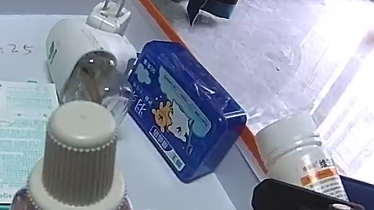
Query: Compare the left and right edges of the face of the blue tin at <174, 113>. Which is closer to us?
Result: the right edge
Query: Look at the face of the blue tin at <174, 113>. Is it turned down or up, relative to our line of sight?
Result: down
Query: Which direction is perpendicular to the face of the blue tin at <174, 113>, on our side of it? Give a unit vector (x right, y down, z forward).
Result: [-0.65, 0.11, -0.75]
